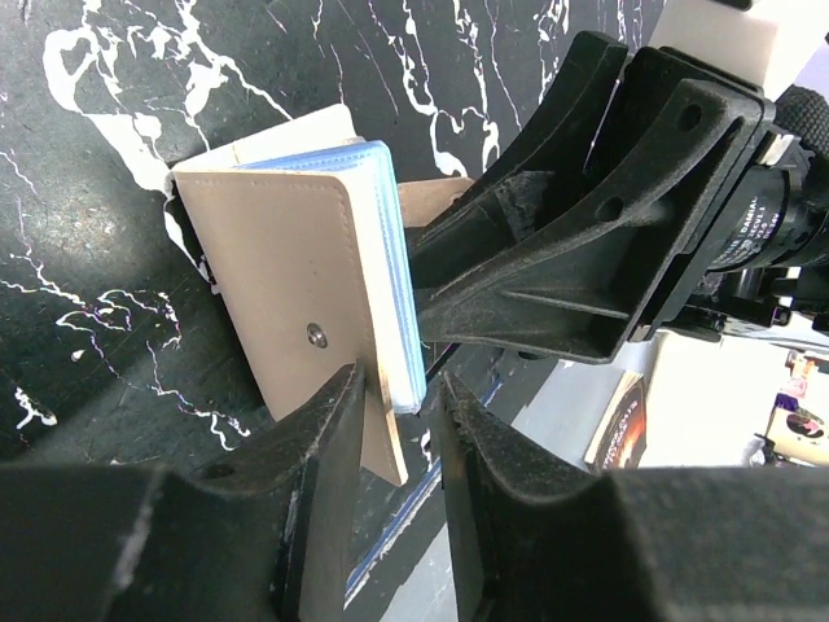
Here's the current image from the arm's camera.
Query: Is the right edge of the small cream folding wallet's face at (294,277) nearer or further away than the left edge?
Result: nearer
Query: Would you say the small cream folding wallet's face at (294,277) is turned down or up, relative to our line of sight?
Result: down
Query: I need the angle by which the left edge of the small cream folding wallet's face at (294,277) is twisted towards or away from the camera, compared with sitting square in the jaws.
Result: 34 degrees away
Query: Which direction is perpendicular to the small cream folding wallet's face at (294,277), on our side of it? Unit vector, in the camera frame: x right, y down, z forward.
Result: (-0.56, 0.49, -0.66)
